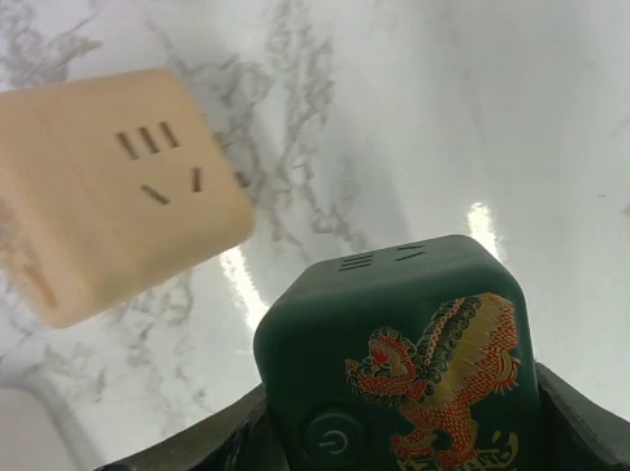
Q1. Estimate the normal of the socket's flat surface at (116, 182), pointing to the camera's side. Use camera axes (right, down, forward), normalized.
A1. x=0.45, y=-0.27, z=-0.85

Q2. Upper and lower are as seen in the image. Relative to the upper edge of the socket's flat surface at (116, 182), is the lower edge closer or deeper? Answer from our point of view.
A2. closer

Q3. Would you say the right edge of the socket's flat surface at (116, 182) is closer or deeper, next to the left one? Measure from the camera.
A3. deeper

